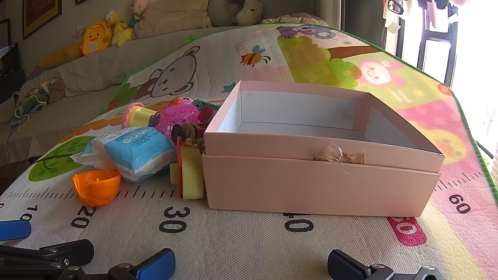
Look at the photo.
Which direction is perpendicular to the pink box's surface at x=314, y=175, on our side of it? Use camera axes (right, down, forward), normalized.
x=-0.14, y=0.37, z=-0.92
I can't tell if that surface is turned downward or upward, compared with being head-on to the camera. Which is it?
down
